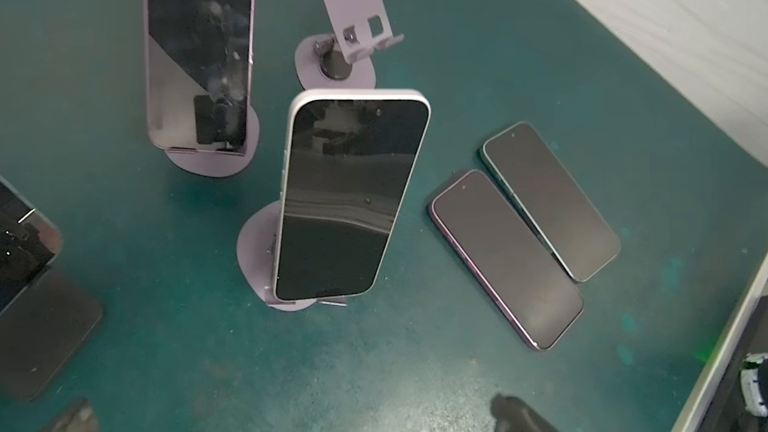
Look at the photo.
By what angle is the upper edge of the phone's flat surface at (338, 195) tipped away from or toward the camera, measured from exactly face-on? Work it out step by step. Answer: Normal (right, down, forward): x=0.32, y=0.69, z=-0.65
Result: 42 degrees toward the camera
